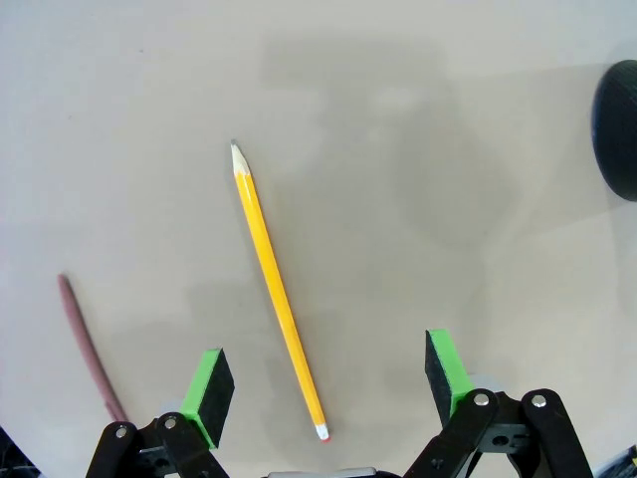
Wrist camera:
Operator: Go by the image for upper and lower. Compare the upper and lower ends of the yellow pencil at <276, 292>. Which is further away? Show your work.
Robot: Ends: upper <233, 141>; lower <326, 441>
Axis, lower to upper (right, down, forward): (-0.23, -0.93, -0.29)
Result: The lower end.
